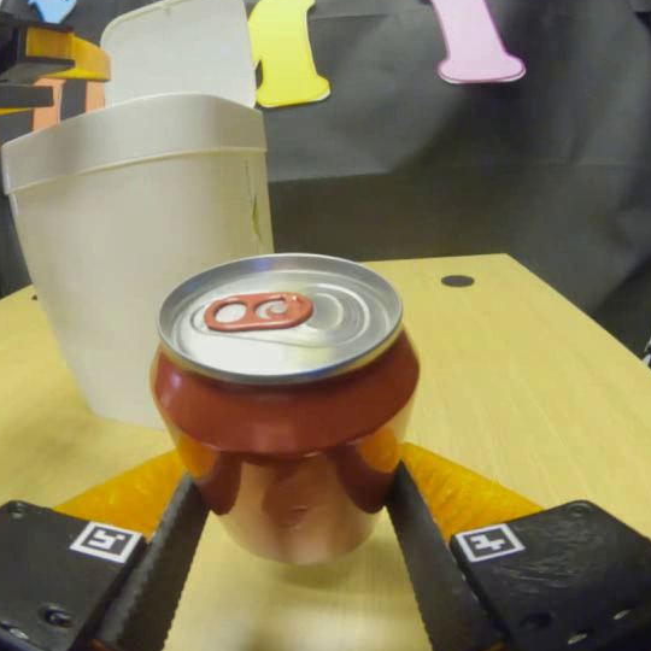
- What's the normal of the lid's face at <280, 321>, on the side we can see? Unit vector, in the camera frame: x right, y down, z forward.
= [-0.01, -0.74, -0.67]
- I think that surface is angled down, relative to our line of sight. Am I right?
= No
